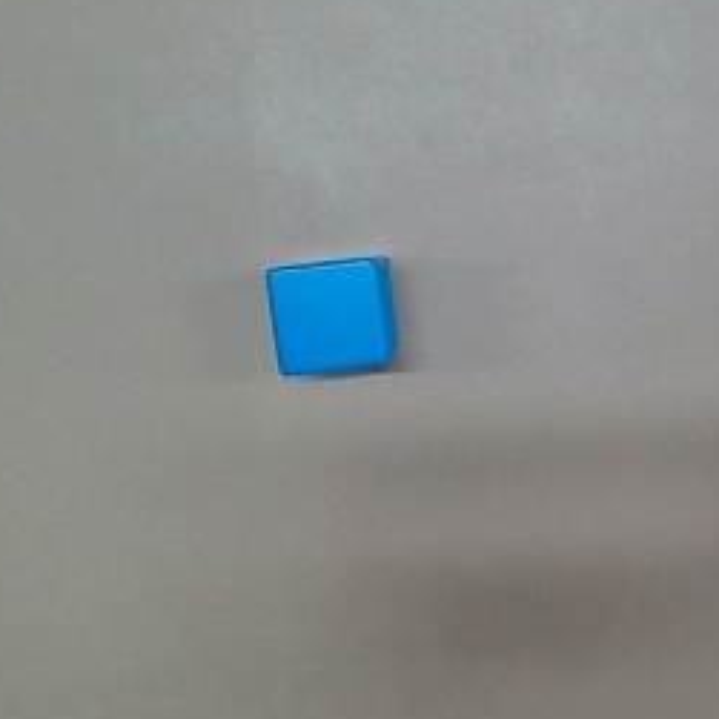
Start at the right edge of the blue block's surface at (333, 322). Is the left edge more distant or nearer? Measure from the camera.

more distant

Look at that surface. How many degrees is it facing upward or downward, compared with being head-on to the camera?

down by 6 degrees

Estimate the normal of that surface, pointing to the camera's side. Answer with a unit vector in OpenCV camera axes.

(-0.16, 0.14, -0.98)

